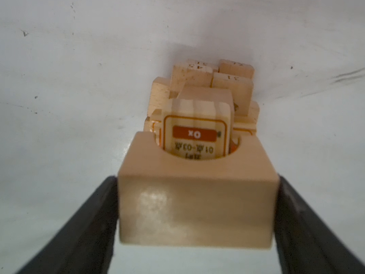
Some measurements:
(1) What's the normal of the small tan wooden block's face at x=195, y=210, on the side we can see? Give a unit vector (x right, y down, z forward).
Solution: x=-0.03, y=0.41, z=-0.91
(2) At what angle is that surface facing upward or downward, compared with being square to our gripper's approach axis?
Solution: Up by 20°
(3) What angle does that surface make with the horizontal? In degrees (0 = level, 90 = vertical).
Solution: 8°
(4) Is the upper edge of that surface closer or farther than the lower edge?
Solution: Closer
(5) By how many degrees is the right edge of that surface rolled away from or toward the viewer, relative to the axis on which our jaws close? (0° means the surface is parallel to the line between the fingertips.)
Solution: 0°
